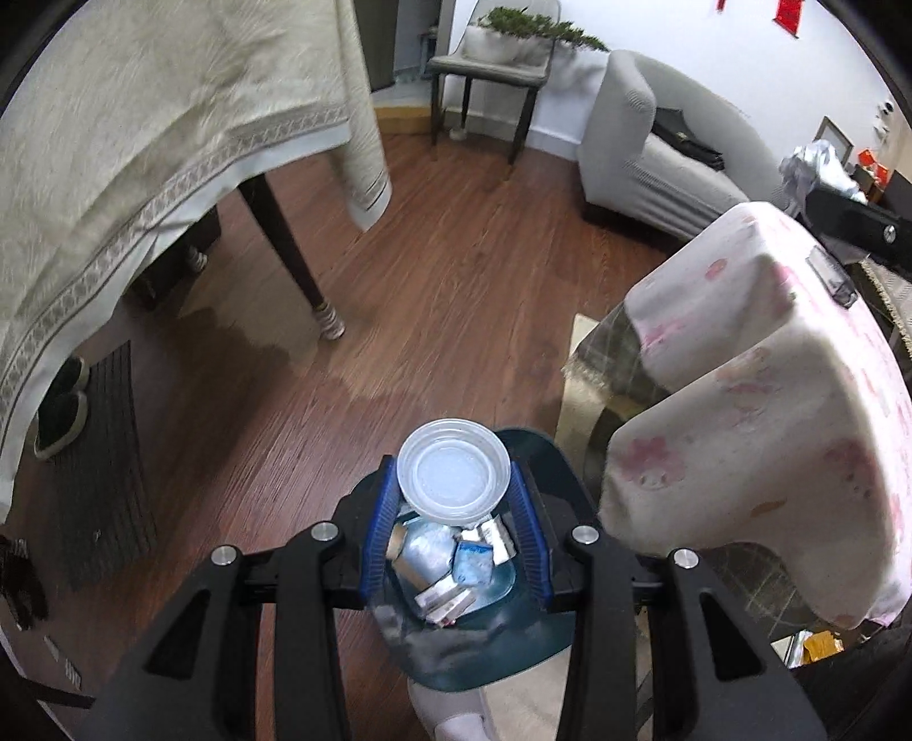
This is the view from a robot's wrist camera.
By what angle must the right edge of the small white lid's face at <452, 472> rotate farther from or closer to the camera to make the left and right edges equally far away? Turn it 1 deg closer to the camera.
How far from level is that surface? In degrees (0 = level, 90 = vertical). 10 deg.
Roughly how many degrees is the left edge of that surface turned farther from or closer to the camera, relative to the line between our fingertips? 0 deg.
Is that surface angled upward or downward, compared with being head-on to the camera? Up.
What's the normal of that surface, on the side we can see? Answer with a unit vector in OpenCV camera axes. (0.03, -0.64, -0.77)
